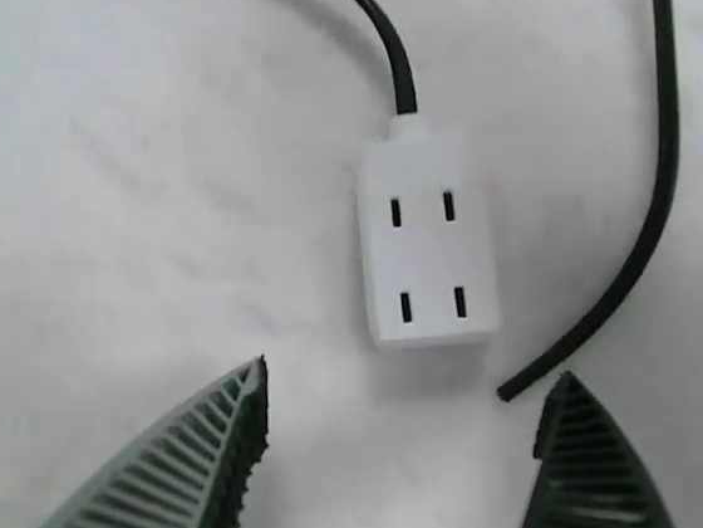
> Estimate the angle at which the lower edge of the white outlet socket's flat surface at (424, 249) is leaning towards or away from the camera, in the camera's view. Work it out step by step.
Normal (right, down, forward): (-0.10, -0.11, -0.99)
Result: towards by 8°
